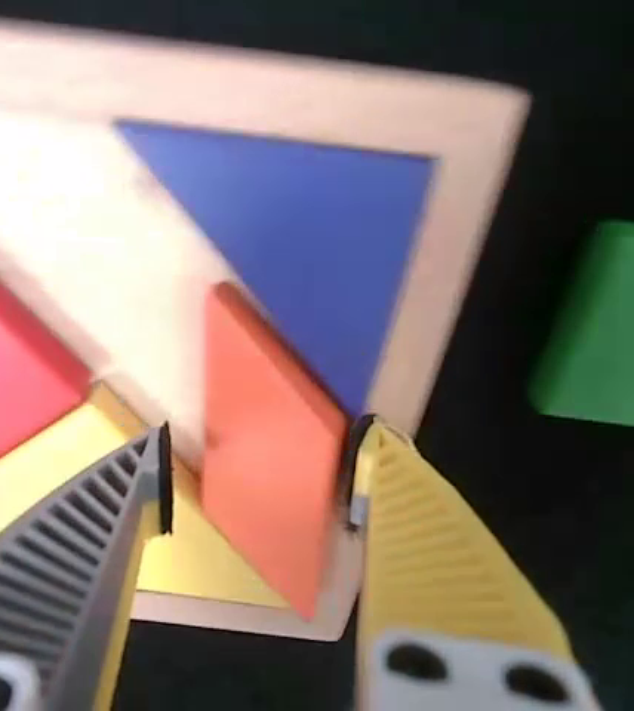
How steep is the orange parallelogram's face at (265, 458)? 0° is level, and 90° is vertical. 16°
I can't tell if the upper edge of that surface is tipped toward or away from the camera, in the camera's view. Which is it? toward
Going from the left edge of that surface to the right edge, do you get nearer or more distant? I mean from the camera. nearer
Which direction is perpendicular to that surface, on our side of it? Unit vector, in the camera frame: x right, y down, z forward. x=-0.19, y=0.50, z=-0.84
